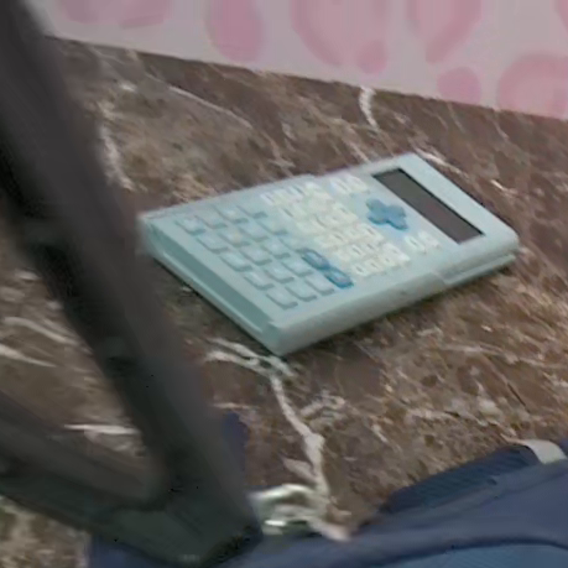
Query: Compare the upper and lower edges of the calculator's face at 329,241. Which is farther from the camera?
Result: The upper edge.
